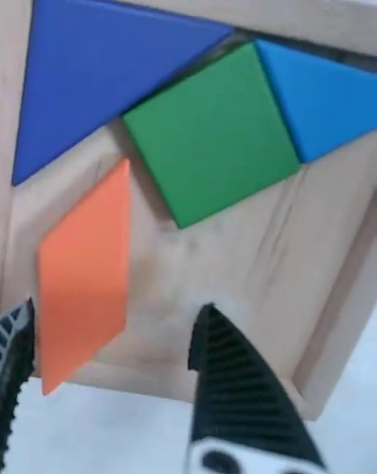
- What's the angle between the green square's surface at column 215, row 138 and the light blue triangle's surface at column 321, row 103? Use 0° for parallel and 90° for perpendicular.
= 2°
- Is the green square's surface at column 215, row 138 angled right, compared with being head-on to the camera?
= yes
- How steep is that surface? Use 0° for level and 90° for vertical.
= 2°
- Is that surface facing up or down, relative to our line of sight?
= down
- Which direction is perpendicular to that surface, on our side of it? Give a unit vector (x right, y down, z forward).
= [0.21, 0.41, -0.89]
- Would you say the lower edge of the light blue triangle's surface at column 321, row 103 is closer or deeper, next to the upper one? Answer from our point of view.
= deeper
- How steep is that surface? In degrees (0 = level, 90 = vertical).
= 2°
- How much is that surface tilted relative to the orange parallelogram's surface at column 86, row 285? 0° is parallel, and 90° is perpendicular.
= 5°
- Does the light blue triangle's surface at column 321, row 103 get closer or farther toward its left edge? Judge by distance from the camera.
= closer
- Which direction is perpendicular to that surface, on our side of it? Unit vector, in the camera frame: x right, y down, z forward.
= [0.19, 0.39, -0.90]
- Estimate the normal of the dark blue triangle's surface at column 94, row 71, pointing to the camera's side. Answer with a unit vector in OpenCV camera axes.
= [0.19, 0.38, -0.90]
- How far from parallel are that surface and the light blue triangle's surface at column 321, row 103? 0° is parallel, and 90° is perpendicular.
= 0°
